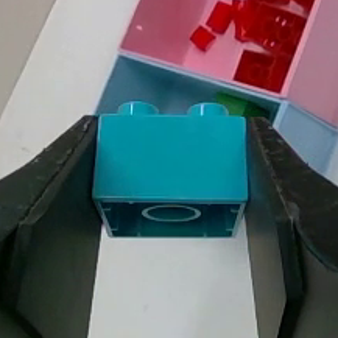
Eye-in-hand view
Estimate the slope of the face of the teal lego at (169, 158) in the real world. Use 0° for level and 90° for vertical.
40°.

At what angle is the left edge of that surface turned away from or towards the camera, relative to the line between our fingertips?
Towards by 4°.

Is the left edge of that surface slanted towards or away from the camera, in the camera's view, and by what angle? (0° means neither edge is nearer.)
Towards by 1°.

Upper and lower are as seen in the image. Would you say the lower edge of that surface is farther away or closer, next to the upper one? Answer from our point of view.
Closer.

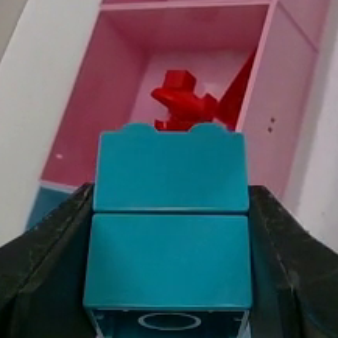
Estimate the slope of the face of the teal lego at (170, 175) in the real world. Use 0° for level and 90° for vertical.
34°.

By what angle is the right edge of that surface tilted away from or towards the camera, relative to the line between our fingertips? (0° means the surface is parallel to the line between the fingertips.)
Away by 1°.

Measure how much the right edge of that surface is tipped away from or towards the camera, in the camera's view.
Towards by 1°.

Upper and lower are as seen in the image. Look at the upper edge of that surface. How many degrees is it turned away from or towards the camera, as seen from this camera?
Away by 27°.

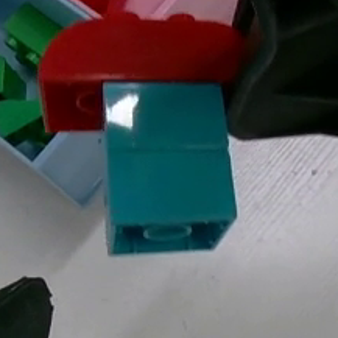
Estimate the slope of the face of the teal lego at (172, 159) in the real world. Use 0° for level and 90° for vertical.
14°.

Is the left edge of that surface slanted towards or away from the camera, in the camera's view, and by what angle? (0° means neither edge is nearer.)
Towards by 5°.

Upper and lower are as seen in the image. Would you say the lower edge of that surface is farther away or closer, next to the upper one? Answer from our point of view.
Closer.

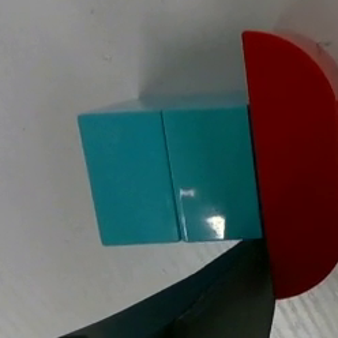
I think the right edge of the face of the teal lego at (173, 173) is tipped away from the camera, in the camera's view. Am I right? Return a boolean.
False

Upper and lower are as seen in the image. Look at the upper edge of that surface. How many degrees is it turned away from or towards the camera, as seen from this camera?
Towards by 14°.

